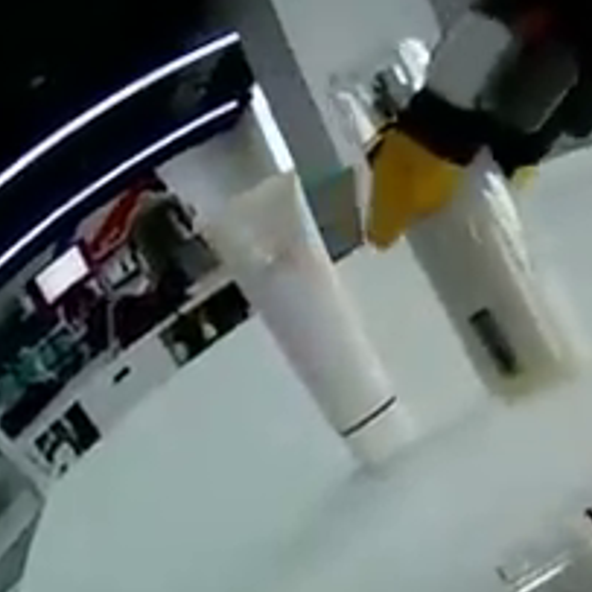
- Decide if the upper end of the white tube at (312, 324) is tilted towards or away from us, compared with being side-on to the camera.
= Towards.
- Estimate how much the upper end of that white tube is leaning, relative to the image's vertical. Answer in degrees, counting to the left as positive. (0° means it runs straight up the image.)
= 31
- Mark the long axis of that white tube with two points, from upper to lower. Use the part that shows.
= (237, 196) and (392, 452)
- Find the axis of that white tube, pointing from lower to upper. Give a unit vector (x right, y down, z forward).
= x=-0.53, y=-0.84, z=-0.14
